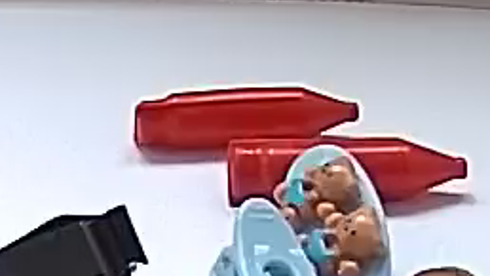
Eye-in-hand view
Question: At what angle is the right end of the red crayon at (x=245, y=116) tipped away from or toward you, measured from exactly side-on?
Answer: 10° away

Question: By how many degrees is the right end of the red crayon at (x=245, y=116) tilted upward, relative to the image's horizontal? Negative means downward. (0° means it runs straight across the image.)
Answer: 4

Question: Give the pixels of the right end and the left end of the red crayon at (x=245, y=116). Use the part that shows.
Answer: (x=358, y=110) and (x=133, y=124)

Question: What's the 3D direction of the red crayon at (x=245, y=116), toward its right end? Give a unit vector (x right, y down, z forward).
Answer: x=0.98, y=-0.06, z=0.17

